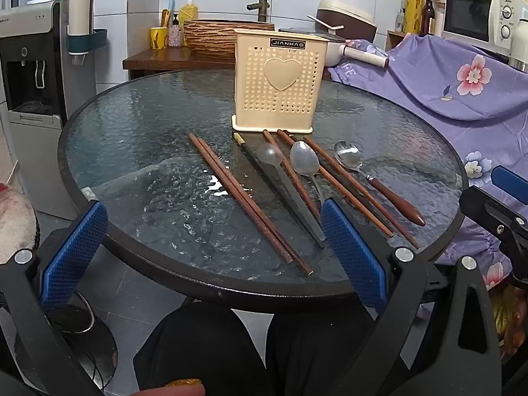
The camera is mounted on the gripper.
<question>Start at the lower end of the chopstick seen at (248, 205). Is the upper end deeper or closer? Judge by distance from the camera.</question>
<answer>Deeper.</answer>
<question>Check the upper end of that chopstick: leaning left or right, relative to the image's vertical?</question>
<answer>Left.</answer>
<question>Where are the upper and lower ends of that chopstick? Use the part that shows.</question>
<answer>(190, 132) and (308, 276)</answer>
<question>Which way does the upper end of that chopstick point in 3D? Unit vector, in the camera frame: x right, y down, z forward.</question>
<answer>[-0.54, -0.60, 0.59]</answer>
